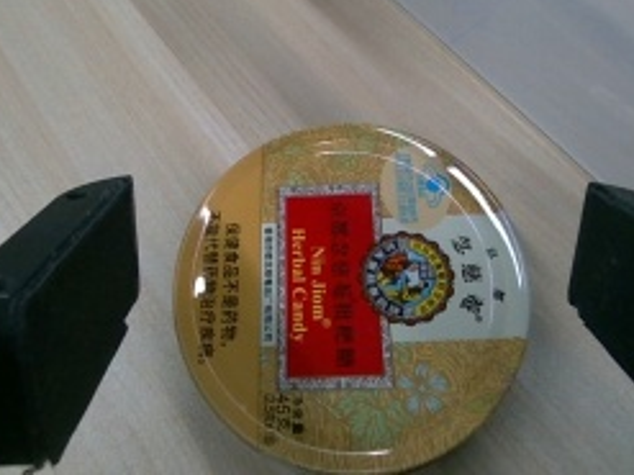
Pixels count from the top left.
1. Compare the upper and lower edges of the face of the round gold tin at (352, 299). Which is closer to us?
lower
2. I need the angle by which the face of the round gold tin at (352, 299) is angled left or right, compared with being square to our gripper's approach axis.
left by 6 degrees
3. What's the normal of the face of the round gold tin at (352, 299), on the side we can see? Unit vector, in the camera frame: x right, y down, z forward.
[-0.04, -0.31, -0.95]
